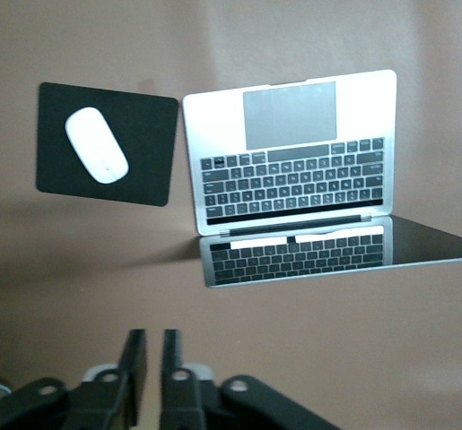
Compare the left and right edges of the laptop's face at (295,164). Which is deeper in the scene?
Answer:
right
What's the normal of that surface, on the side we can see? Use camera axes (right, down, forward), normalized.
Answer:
(0.14, 0.23, -0.96)
